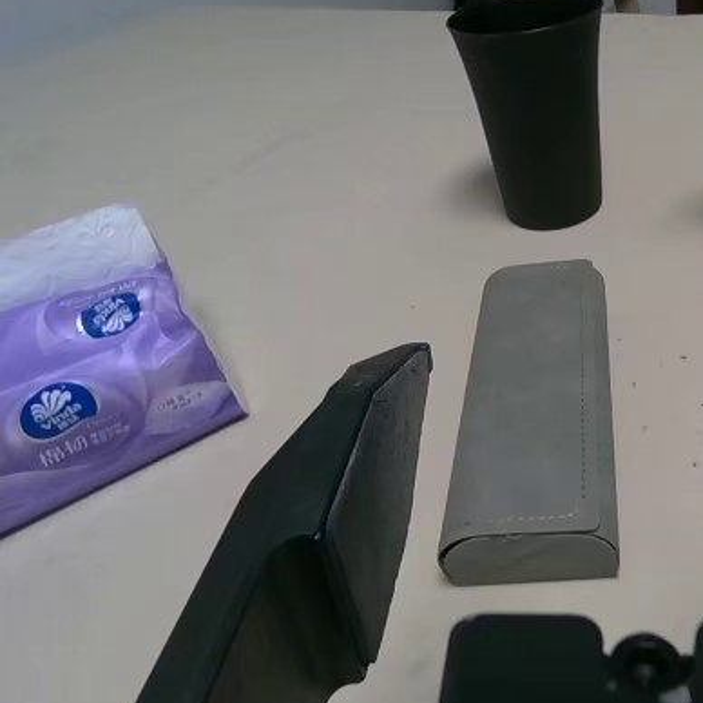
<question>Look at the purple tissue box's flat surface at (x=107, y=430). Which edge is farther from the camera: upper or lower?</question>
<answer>The lower edge.</answer>
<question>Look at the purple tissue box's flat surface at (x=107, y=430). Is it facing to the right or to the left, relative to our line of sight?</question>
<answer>To the right.</answer>
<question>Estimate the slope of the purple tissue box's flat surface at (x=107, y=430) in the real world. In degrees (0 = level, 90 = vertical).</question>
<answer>88 deg.</answer>
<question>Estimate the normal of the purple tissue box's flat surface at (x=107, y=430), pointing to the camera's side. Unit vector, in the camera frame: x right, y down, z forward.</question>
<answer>(0.36, 0.50, -0.79)</answer>
